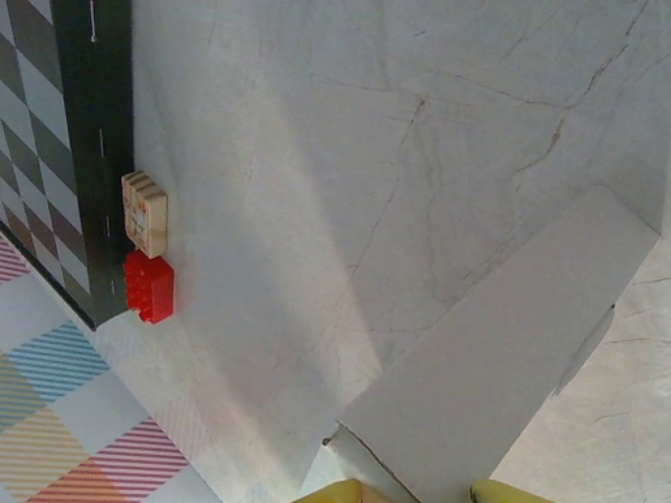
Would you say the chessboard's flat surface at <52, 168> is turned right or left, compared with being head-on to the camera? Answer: left
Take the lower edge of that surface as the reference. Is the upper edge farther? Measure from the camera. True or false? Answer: false
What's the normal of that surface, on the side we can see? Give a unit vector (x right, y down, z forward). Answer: x=-0.67, y=0.42, z=-0.61
